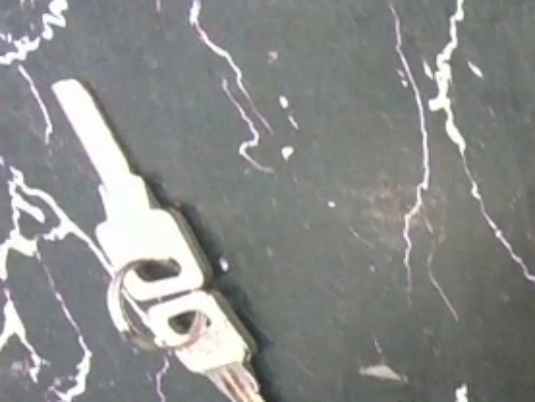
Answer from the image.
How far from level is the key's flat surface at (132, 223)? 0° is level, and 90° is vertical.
6°
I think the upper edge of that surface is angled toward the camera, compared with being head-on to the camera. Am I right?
yes
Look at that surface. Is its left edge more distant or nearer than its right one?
more distant
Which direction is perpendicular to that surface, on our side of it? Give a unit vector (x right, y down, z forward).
(-0.64, 0.20, -0.74)
